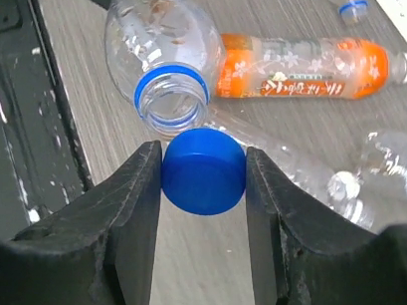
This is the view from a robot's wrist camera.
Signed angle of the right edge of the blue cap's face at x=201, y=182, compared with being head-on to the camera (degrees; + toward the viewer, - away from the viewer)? 0
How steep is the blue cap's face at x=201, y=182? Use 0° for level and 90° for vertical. 45°
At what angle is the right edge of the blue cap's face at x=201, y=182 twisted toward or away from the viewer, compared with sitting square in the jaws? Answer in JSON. {"direction": "away", "degrees": 1}
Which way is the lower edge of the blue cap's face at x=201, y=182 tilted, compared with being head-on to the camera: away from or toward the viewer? away
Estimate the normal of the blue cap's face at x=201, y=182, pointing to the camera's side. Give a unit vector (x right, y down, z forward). (0.00, 0.60, -0.80)
